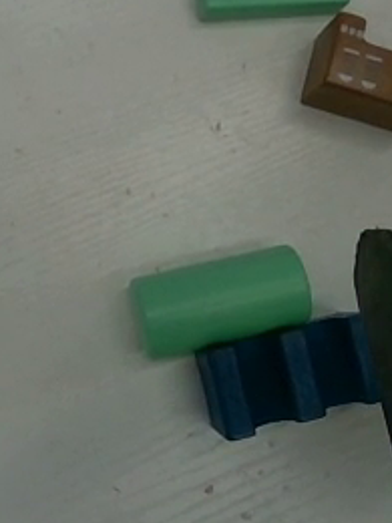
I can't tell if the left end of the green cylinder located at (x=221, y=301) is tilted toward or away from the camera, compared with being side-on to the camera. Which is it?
Toward
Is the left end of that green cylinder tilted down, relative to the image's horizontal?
Yes
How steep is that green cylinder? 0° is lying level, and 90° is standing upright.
1 deg
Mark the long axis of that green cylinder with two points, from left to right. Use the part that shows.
(x=137, y=322) and (x=307, y=279)
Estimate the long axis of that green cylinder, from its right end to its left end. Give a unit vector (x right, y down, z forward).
x=-0.96, y=0.23, z=-0.17
